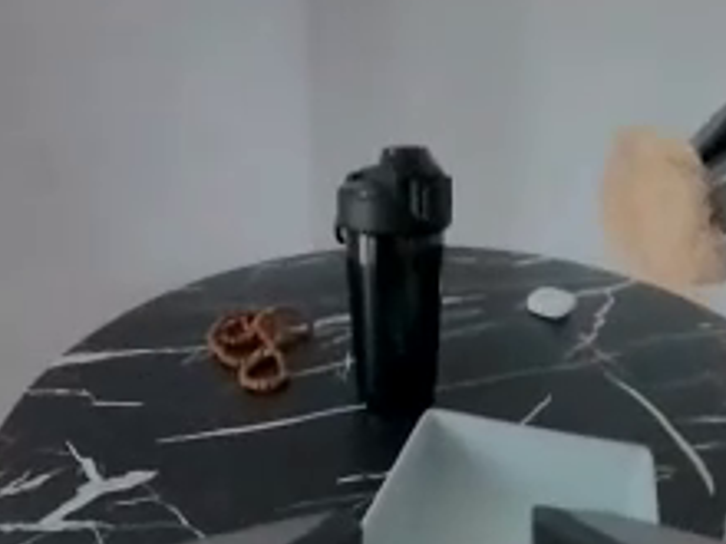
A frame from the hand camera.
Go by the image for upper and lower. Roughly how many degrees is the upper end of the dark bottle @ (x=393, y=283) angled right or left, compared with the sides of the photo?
0°

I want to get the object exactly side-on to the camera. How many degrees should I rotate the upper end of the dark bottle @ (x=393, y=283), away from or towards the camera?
Turn it 29° away from the camera

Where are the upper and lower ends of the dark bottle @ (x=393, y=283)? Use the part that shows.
(x=395, y=146) and (x=393, y=420)

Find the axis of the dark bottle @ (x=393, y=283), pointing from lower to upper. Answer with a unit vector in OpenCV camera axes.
(-0.02, -0.90, -0.43)

